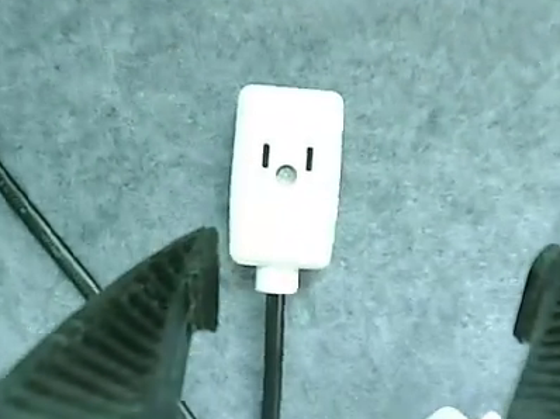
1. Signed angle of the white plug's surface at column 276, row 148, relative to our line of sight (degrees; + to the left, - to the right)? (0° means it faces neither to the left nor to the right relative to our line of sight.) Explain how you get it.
Normal (right, down, forward): (0.10, 0.03, -0.99)
Result: -5
